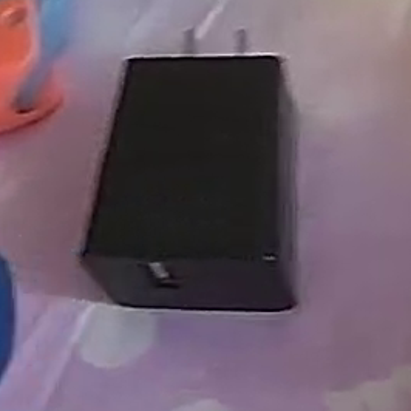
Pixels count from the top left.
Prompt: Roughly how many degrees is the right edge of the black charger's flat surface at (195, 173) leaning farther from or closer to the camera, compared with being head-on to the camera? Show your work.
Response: Normal (right, down, forward): x=-0.19, y=-0.47, z=-0.86
Result: closer by 13°

